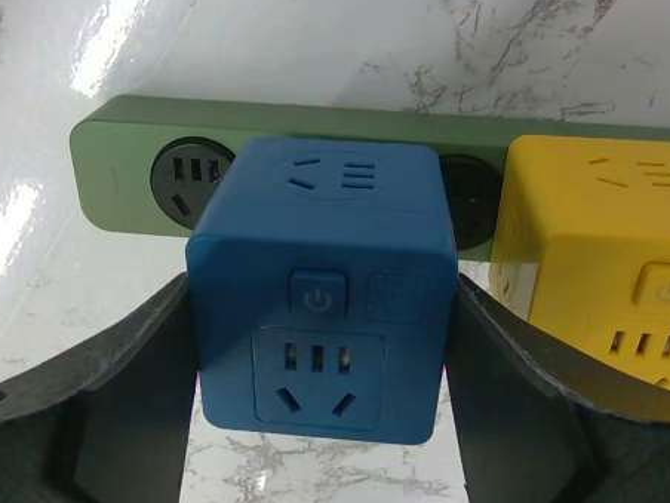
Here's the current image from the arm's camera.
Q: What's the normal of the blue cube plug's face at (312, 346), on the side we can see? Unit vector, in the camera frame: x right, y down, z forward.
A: [-0.08, 0.49, -0.87]
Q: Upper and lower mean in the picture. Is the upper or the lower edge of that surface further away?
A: Lower
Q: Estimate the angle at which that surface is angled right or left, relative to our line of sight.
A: 8 degrees left
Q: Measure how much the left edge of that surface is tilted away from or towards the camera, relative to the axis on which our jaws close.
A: 5 degrees away
